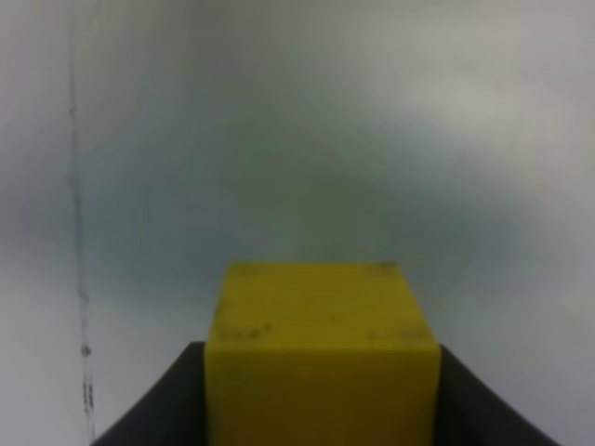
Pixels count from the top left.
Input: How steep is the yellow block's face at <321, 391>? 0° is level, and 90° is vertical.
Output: 9°
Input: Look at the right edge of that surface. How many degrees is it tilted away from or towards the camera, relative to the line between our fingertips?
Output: 4° away from the camera
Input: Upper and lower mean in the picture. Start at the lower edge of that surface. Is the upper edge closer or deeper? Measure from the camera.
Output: closer
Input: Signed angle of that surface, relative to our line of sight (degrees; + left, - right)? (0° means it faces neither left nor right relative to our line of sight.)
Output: -7
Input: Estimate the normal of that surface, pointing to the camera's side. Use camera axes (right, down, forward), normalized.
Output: (0.06, 0.27, -0.96)
